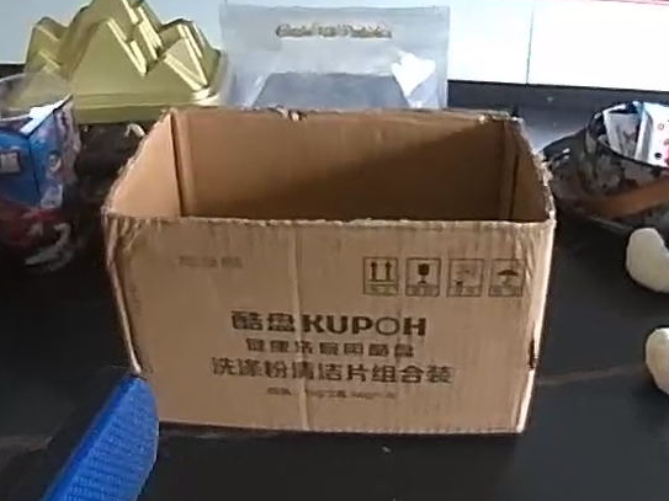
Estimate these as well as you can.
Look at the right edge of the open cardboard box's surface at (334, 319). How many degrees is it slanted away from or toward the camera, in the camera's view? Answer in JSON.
{"direction": "toward", "degrees": 6}
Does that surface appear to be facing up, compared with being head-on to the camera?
No.
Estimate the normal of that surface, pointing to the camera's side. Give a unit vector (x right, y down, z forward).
x=-0.08, y=0.55, z=-0.83
